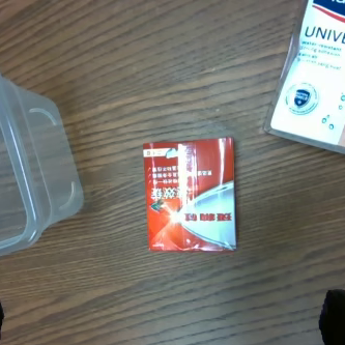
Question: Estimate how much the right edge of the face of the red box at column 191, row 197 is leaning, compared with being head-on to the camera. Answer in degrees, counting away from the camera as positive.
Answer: -6

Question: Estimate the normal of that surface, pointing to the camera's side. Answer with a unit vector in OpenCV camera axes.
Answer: [-0.16, 0.04, -0.99]

